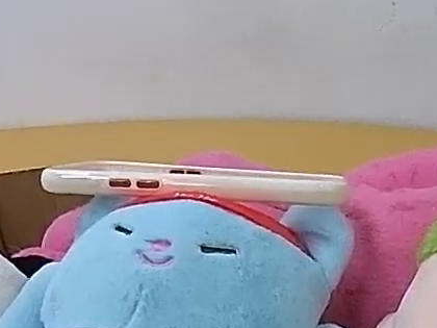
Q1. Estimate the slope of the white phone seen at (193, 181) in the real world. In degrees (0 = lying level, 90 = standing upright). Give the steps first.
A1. Ends: right (346, 194); left (40, 177)
Axis, left to right (right, down, forward): x=0.97, y=0.07, z=-0.22
Up: x=-0.05, y=-0.95, z=-0.30
Result: 3 degrees

